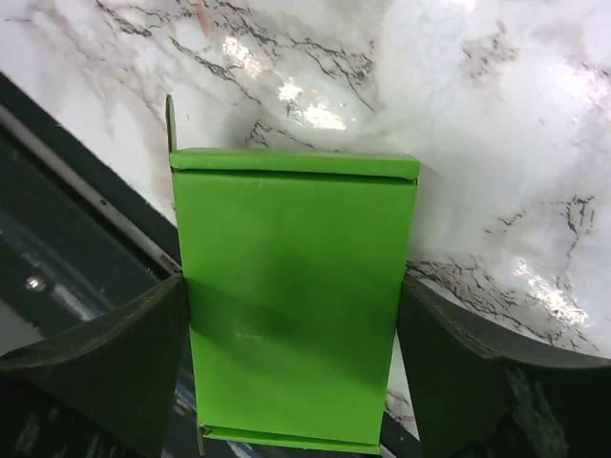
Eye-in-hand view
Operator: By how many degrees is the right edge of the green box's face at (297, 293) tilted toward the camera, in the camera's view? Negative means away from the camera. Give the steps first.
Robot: Normal (right, down, forward): x=-0.08, y=0.35, z=-0.93
Result: 7
